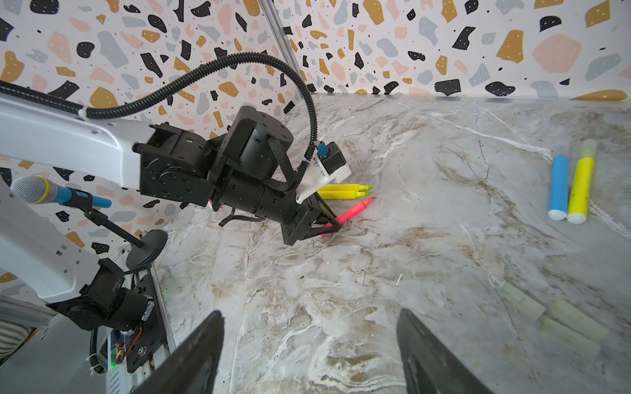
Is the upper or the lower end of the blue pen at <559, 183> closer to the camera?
the lower end
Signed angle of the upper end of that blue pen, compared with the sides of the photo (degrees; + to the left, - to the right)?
-2
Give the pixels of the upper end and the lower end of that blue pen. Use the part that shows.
<561, 145> and <558, 220>
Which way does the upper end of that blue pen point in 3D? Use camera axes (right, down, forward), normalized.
[0.51, -0.74, 0.44]
